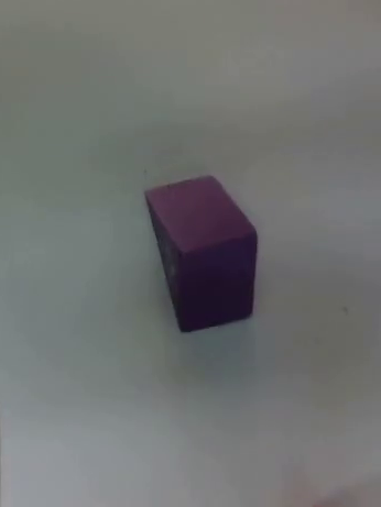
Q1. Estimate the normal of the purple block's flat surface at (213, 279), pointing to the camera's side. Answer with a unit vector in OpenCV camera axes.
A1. [0.30, 0.71, -0.63]

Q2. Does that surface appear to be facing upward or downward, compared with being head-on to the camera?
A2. downward

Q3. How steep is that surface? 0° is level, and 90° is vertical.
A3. 54°

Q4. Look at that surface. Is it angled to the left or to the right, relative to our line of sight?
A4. to the right

